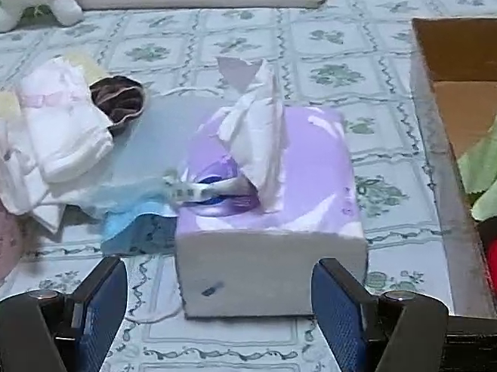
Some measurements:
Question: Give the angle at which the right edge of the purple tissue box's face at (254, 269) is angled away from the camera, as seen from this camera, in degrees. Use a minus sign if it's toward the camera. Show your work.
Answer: Normal (right, down, forward): [-0.06, 0.55, -0.83]
Result: -4

